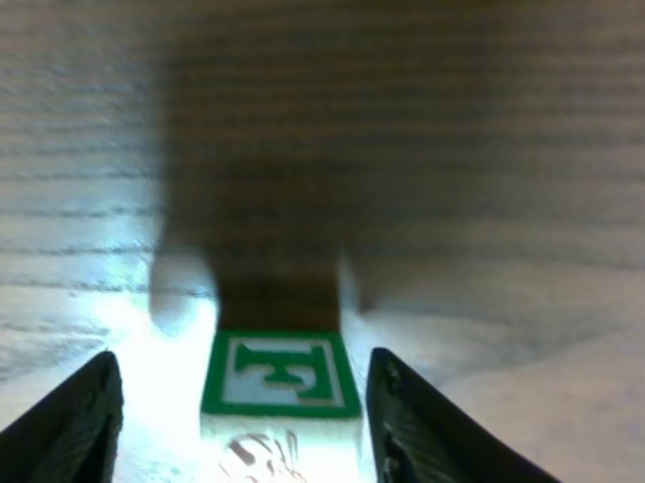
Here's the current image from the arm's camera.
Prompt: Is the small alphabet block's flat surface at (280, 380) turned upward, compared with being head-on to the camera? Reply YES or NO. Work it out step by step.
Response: Normal (right, down, forward): (0.05, -0.93, -0.36)
Result: YES

